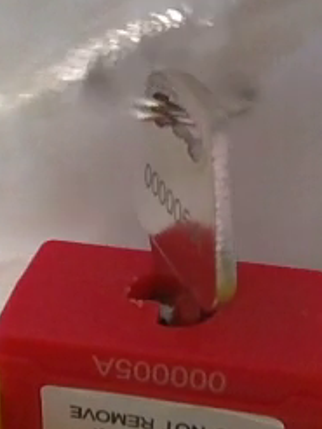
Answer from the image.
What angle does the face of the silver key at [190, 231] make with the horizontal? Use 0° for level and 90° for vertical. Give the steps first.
Normal (right, down, forward): [-0.77, -0.01, -0.64]
Up: [-0.19, 0.40, -0.89]
Result: 44°
